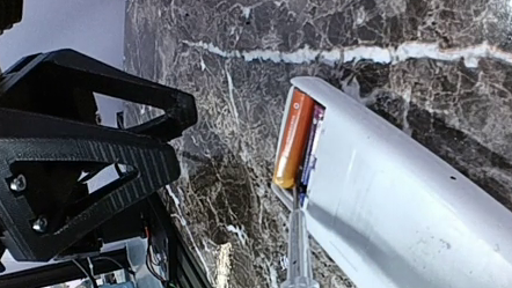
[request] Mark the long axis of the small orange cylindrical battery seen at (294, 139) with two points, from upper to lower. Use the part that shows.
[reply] (306, 91) and (281, 187)
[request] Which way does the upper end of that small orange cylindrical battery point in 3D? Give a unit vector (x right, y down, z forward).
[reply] [0.17, -0.88, -0.45]
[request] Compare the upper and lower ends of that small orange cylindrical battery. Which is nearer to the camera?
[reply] Upper
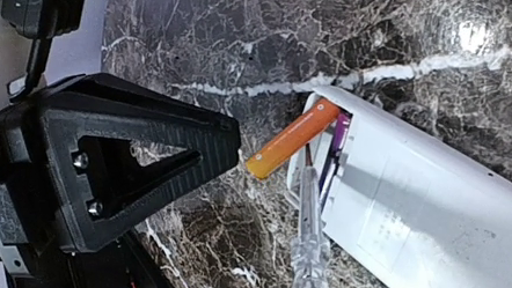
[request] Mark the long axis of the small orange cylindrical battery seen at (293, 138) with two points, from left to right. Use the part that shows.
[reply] (252, 173) and (335, 104)
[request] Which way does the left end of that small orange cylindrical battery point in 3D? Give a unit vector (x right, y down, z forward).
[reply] [-0.74, 0.63, 0.22]
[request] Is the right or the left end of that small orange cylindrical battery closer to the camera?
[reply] Right
